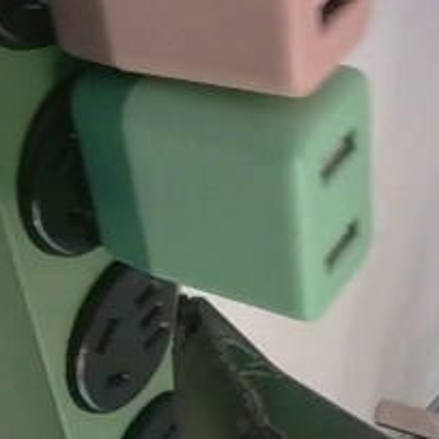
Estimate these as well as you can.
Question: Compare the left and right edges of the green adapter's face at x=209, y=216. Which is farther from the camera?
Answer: The left edge

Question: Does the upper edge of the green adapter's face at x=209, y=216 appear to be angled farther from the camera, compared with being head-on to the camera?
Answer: No

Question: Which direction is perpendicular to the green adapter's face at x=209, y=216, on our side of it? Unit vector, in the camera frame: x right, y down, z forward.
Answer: x=-0.48, y=0.58, z=-0.65

